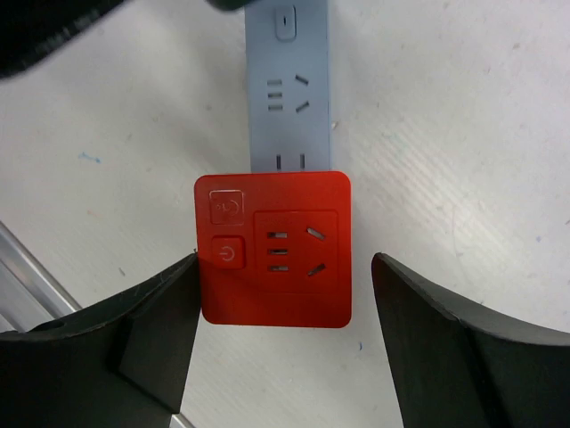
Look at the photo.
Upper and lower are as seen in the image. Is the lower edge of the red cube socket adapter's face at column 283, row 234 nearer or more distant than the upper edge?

more distant

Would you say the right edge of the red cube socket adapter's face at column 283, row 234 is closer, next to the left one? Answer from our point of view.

yes

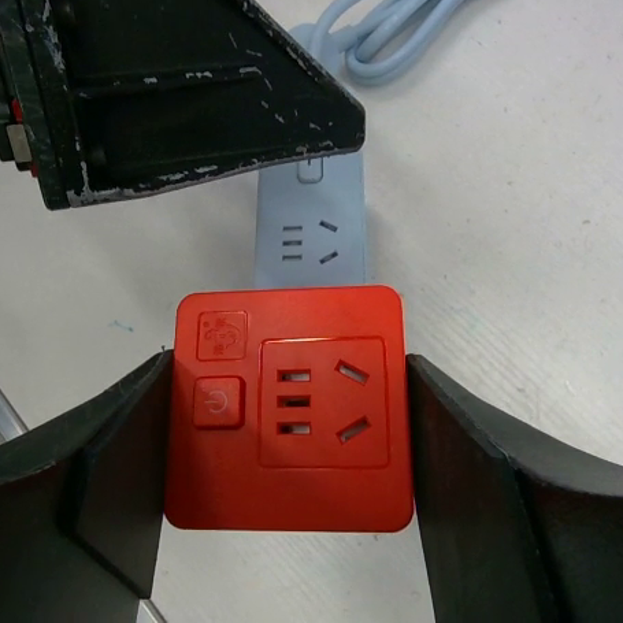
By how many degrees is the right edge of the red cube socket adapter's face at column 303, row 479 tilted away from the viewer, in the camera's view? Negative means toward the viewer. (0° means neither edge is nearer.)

-5

